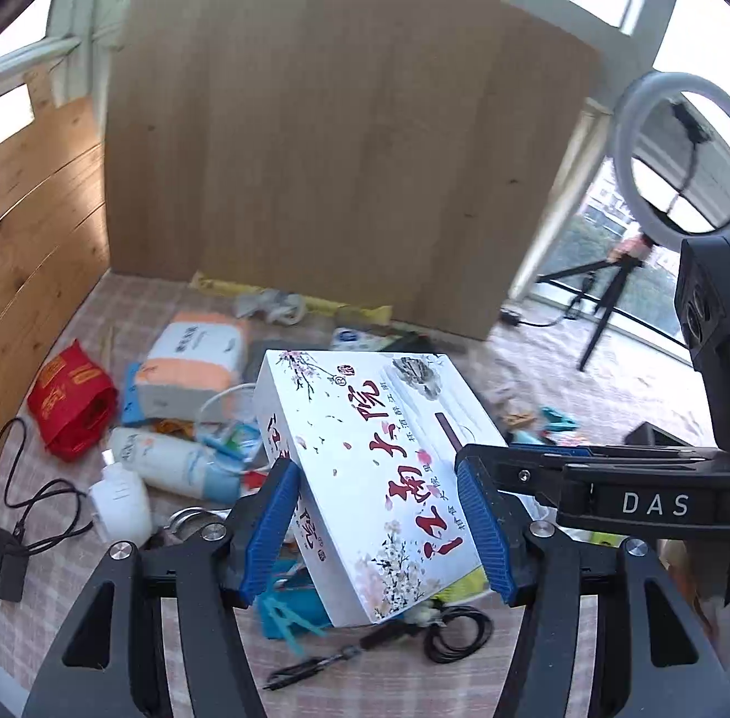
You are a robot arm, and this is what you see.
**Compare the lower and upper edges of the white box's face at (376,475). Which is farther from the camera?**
upper

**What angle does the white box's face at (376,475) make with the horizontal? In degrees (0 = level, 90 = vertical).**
16°

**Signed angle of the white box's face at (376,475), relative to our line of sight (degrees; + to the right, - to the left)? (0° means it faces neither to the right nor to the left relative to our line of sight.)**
28

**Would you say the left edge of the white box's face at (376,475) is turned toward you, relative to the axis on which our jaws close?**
yes

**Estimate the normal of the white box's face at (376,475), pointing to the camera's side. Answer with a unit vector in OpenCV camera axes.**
[0.42, -0.64, -0.64]

